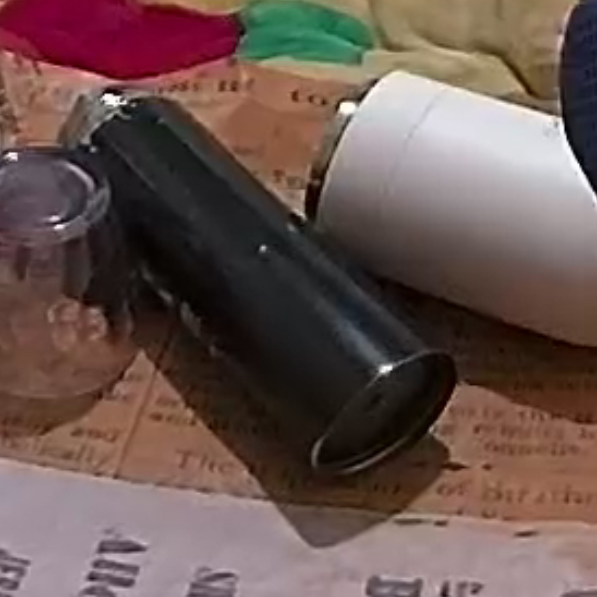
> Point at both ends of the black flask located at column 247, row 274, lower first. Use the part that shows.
column 406, row 451 and column 90, row 91
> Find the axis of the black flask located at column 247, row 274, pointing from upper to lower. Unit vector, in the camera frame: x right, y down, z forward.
[0.56, 0.64, -0.53]
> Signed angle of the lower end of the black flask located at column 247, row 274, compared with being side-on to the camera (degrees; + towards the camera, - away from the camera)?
36
